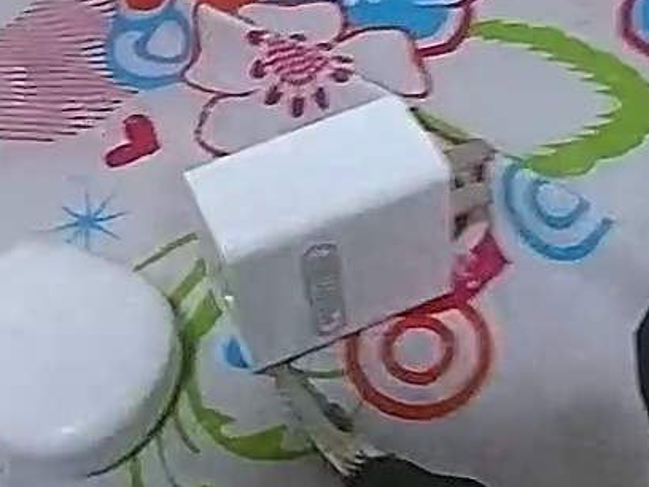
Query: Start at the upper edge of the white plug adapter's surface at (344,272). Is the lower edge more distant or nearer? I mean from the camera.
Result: more distant
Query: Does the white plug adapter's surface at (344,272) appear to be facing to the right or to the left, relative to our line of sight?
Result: to the right
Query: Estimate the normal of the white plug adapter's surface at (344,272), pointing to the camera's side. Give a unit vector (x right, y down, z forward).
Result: [0.39, 0.68, -0.62]
